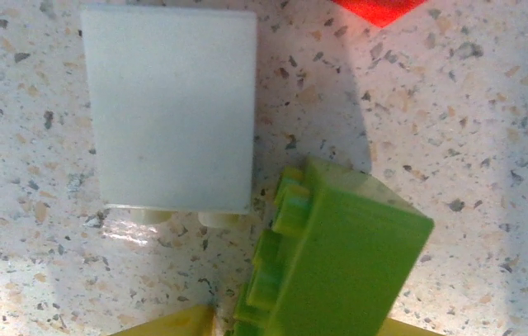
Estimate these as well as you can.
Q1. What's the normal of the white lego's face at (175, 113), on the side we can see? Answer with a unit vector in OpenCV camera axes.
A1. [-0.02, 0.19, -0.98]

